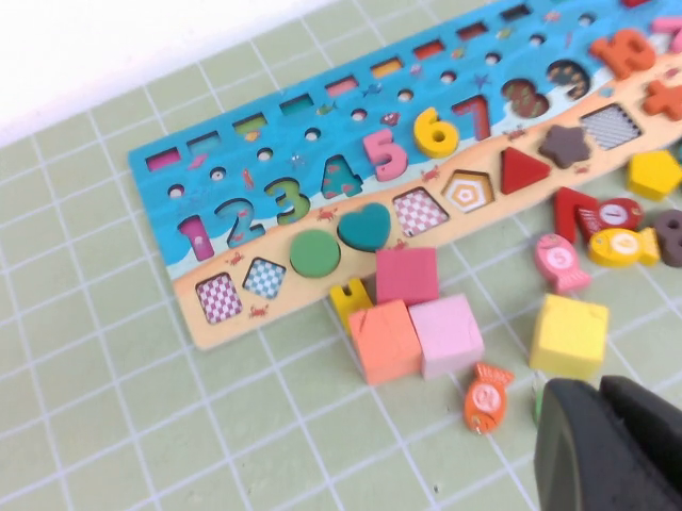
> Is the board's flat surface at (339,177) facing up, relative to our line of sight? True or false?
true
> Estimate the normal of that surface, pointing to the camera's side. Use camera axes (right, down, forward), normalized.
(-0.09, -0.46, -0.88)
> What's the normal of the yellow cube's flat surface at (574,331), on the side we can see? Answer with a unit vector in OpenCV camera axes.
(-0.12, -0.47, -0.87)
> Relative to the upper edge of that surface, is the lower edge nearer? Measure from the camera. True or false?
true
